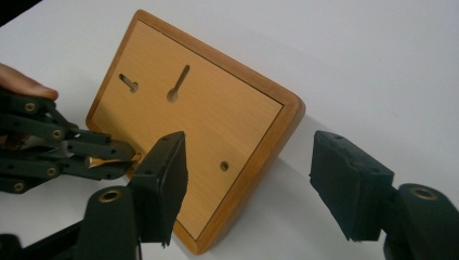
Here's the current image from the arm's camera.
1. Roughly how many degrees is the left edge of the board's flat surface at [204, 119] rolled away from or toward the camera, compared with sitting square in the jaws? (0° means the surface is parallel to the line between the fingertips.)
Away from the camera by 29°.
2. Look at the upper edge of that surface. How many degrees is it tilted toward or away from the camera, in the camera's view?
Away from the camera by 6°.
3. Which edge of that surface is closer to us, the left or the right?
The right edge.
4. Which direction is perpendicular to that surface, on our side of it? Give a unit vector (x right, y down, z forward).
(-0.47, -0.05, -0.88)
